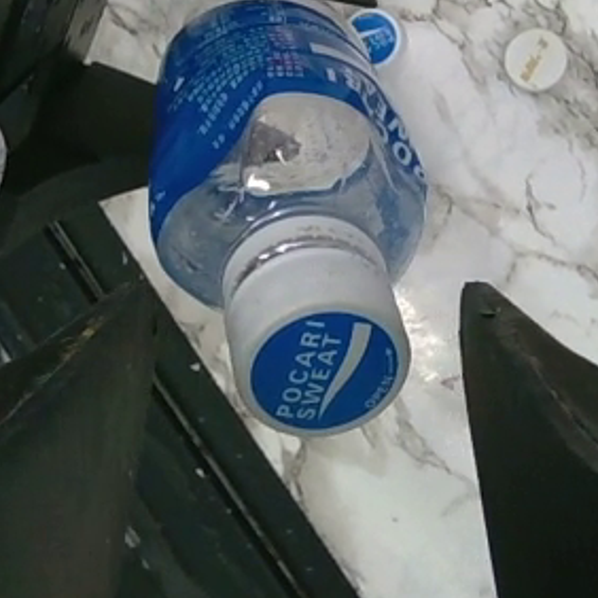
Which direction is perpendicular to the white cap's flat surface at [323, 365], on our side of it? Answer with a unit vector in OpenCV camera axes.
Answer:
(0.12, 0.55, -0.83)
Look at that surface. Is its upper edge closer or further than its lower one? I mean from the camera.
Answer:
Closer
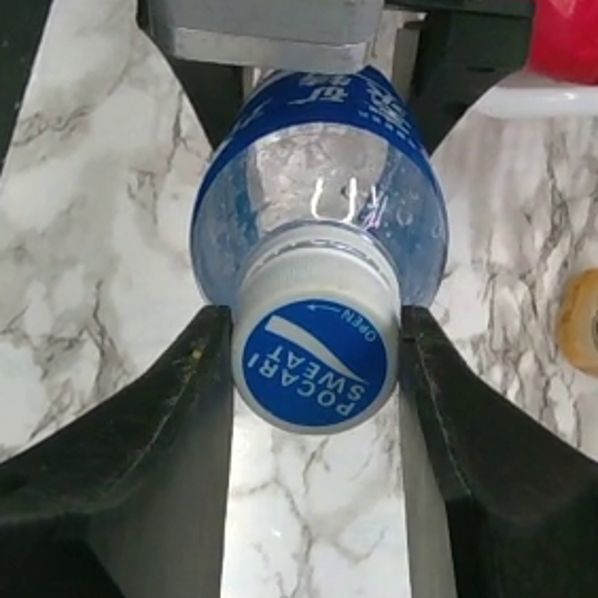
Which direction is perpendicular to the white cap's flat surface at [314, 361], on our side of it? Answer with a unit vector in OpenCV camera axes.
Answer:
(-0.02, 0.46, -0.89)
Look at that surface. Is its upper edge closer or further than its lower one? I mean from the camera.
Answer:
Closer
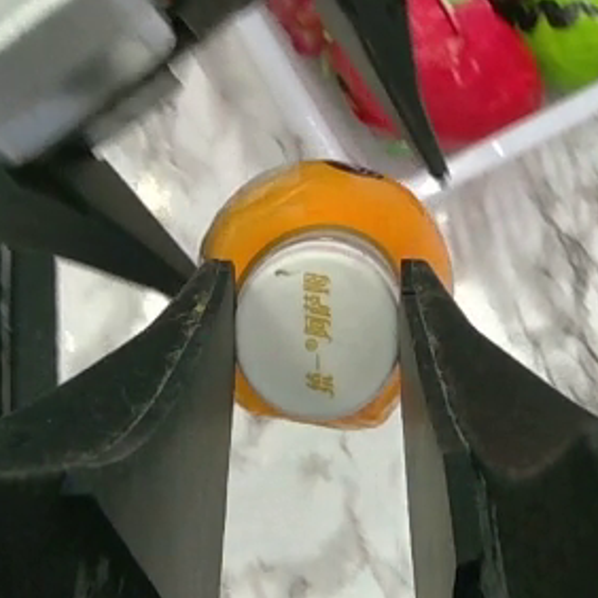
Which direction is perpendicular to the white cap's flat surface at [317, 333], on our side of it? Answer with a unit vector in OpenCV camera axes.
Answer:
(-0.11, 0.27, -0.96)
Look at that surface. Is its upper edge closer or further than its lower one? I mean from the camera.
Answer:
Closer
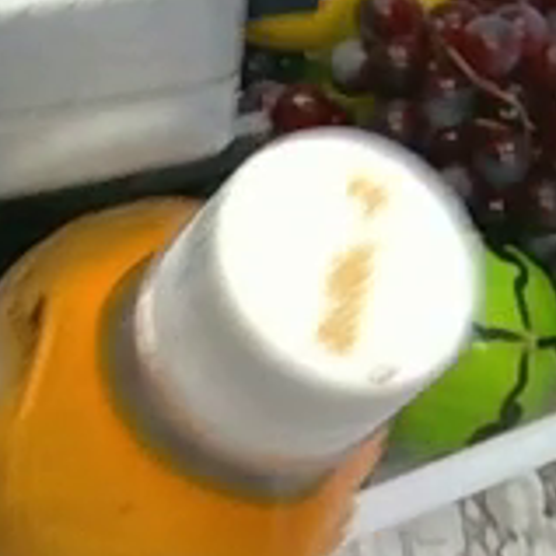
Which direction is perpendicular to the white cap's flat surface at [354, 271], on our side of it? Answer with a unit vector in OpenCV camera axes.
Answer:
(0.39, -0.33, -0.86)
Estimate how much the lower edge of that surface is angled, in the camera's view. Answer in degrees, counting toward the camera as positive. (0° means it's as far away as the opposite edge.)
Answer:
21
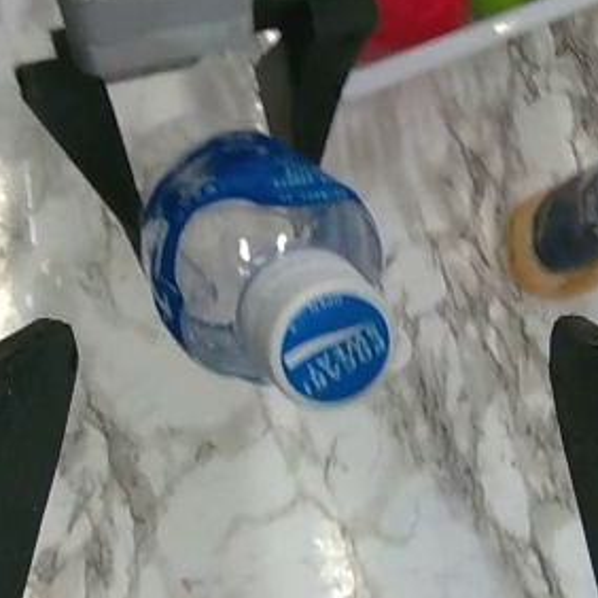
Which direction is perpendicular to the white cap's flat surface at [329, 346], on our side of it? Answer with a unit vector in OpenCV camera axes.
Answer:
(0.22, 0.30, -0.93)
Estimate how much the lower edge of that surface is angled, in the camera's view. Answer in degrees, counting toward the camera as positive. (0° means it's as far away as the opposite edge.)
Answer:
-21
